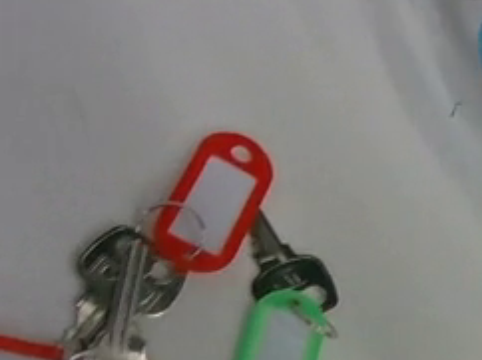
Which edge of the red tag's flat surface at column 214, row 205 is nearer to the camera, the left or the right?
Left
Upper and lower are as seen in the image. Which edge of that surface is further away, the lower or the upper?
Upper
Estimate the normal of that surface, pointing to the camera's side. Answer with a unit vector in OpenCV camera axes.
[0.30, -0.40, -0.87]
